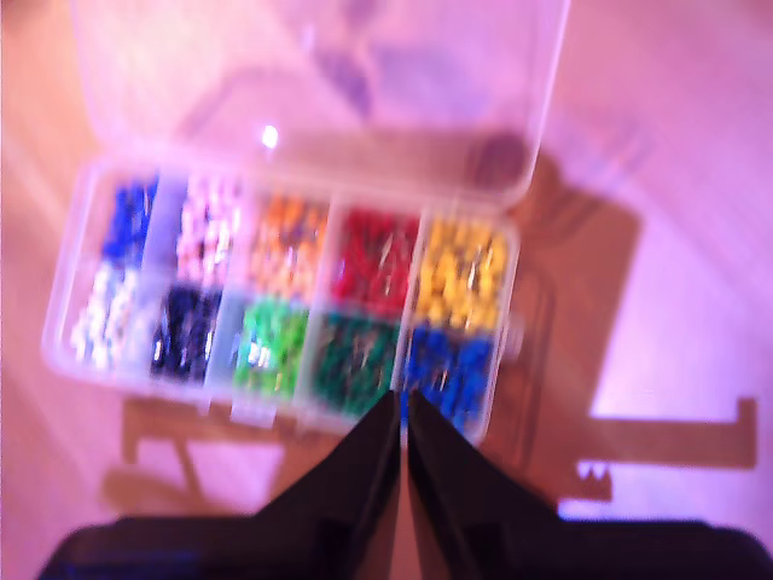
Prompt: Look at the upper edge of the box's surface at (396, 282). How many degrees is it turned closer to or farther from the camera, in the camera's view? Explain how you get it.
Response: Normal (right, down, forward): [-0.12, -0.21, -0.97]
Result: 13° farther

